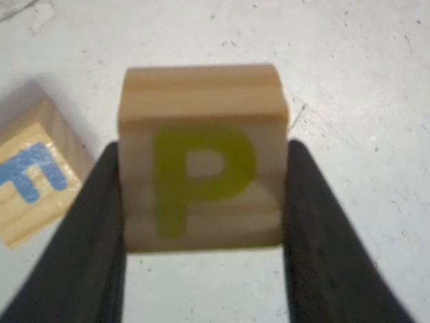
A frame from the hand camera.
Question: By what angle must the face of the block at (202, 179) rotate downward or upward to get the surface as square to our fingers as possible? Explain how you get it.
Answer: Normal (right, down, forward): (0.08, 0.68, -0.73)
Fingers: (-0.01, -0.81, 0.59)
Result: turn it 11 degrees down

